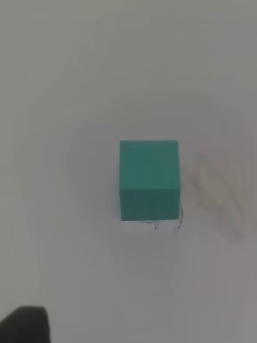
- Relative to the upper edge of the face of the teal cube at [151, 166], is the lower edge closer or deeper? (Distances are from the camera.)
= Closer
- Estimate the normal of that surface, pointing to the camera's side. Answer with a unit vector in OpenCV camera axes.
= [-0.01, -0.58, -0.81]
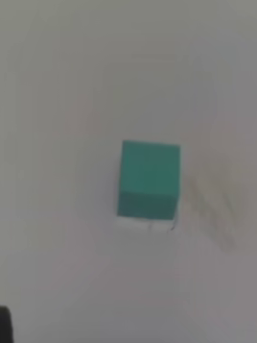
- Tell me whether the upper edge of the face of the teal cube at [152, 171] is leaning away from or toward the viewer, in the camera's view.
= Away
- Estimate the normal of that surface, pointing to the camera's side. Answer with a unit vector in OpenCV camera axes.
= [0.08, -0.48, -0.87]
